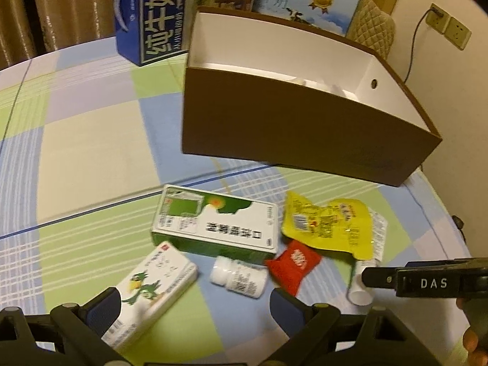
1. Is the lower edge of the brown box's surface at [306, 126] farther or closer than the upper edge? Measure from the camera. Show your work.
Normal (right, down, forward): (0.03, 0.81, -0.58)
Result: Farther.
